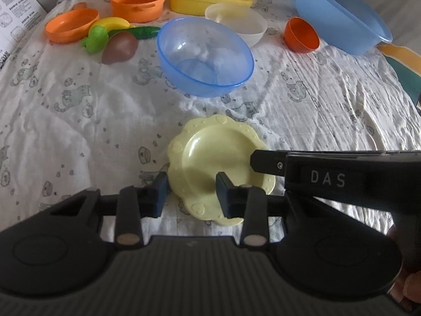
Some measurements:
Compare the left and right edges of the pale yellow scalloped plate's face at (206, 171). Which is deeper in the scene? Right.
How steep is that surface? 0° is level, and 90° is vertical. 14°.
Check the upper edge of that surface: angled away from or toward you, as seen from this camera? Away.
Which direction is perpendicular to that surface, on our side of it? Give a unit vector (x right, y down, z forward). x=0.34, y=-0.24, z=-0.91
